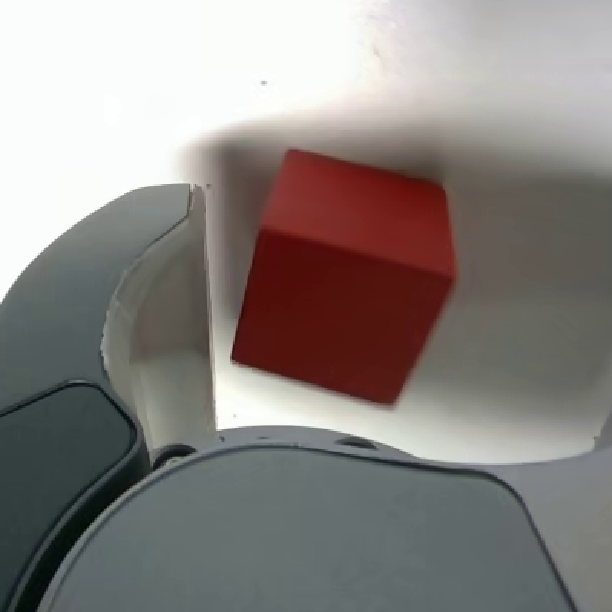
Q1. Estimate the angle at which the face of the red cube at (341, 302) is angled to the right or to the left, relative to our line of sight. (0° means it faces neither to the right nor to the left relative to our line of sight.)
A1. To the left by 2°.

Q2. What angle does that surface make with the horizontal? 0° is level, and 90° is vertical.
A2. 15°.

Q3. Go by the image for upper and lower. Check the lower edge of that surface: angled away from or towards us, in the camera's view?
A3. Away from us.

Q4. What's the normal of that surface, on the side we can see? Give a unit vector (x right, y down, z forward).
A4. x=-0.09, y=0.40, z=-0.91

